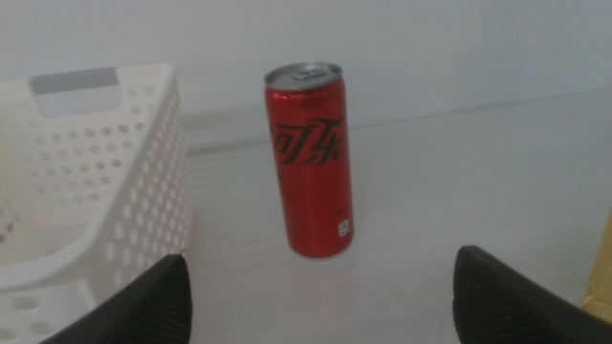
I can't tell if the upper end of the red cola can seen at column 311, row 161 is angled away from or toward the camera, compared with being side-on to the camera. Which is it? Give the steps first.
Ends: upper column 299, row 63; lower column 323, row 258
Axis, lower to upper (right, down, forward): [-0.11, -0.84, -0.52]
Result: Toward.

